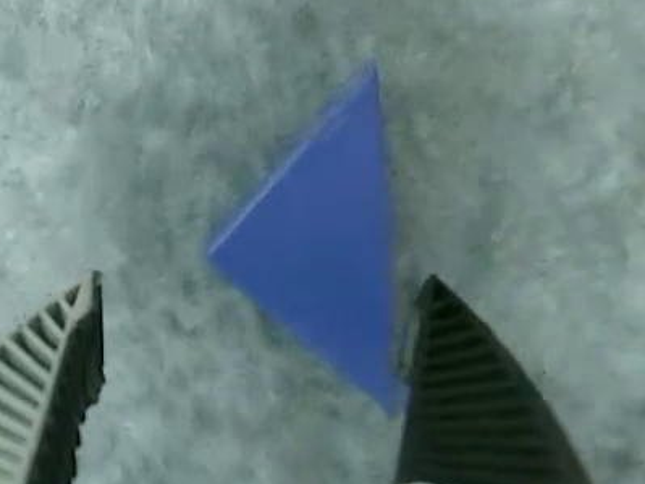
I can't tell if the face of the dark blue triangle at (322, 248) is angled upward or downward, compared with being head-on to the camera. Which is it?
downward
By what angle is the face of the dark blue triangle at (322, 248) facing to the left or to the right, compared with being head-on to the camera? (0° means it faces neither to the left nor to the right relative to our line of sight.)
10° to the right
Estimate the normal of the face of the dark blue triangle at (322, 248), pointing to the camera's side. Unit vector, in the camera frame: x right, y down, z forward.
[0.18, 0.16, -0.97]
